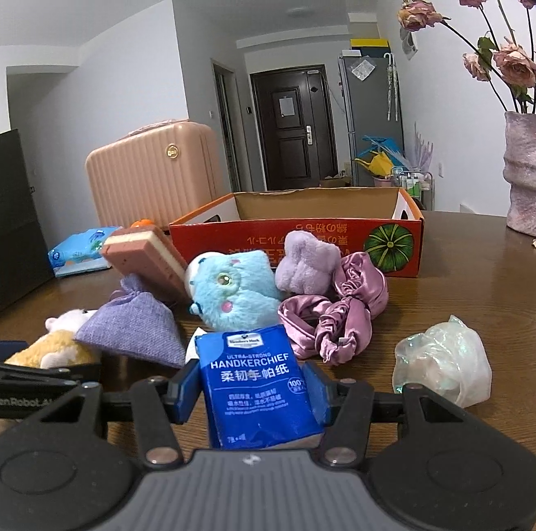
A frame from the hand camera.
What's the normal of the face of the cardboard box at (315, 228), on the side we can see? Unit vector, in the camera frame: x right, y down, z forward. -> [-0.29, 0.43, -0.85]
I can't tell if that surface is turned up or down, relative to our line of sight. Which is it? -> Down.
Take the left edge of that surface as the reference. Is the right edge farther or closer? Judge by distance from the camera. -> Closer.
